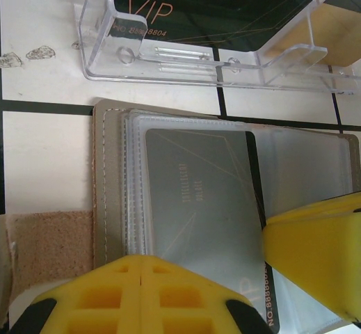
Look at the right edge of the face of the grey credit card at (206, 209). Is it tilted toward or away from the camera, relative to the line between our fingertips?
away
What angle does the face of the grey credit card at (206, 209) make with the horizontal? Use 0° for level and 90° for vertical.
3°
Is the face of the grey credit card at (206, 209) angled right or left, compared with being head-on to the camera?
right
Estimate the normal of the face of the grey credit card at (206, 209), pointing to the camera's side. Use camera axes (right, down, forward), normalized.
[0.51, -0.18, -0.84]
